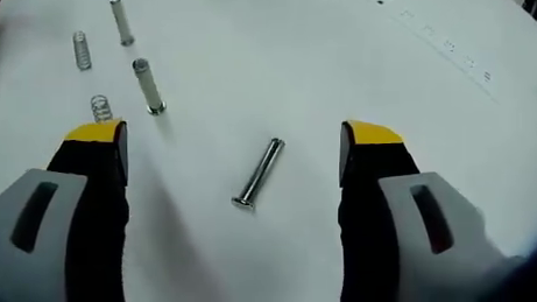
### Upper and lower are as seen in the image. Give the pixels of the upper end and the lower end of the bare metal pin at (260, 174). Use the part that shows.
(278, 138) and (240, 208)

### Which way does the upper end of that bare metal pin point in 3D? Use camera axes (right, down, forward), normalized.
(0.40, -0.84, 0.37)

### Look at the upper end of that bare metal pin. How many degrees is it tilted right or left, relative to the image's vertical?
28 deg right

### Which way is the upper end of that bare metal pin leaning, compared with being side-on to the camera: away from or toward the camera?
Away

